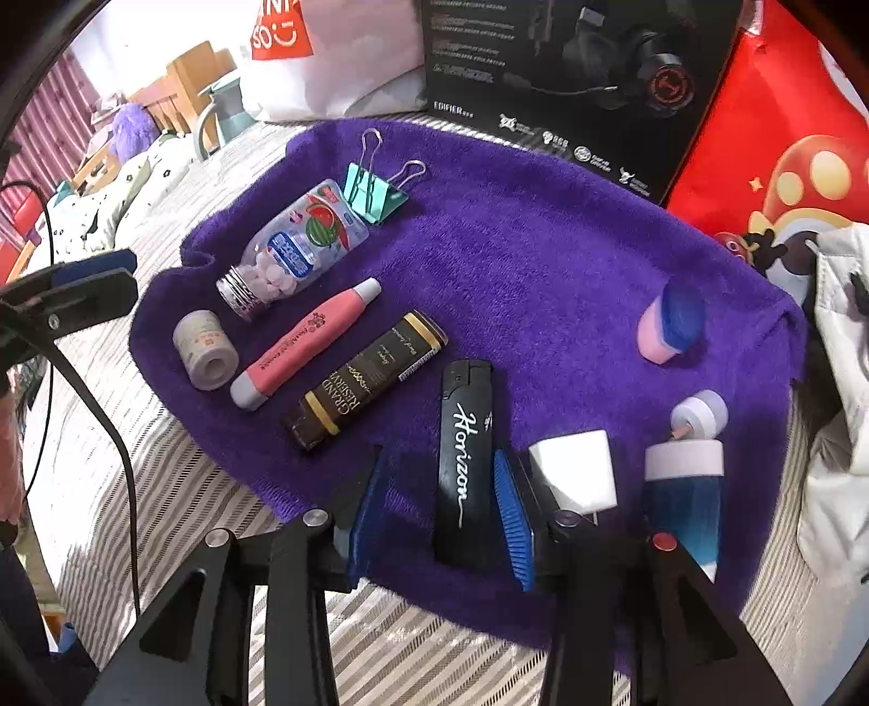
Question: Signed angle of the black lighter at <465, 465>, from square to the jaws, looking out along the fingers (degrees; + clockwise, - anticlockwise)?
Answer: 3

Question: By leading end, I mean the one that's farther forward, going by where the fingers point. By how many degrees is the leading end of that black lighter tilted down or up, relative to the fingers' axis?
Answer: 55° up

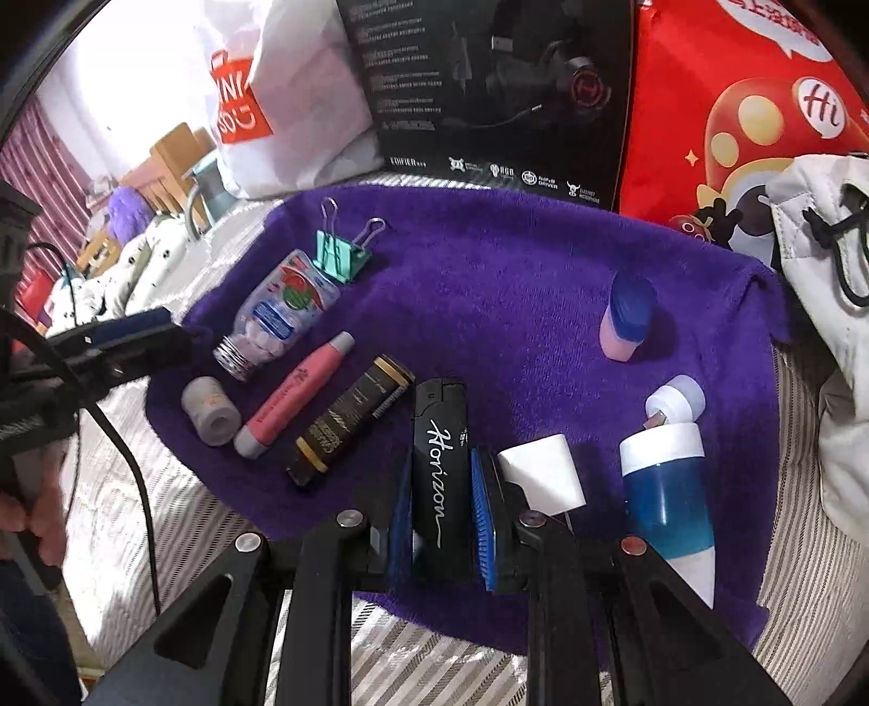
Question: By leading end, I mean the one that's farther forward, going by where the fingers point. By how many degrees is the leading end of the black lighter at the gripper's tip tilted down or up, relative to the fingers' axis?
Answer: 45° up

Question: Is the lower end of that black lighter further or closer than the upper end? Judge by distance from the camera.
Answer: closer

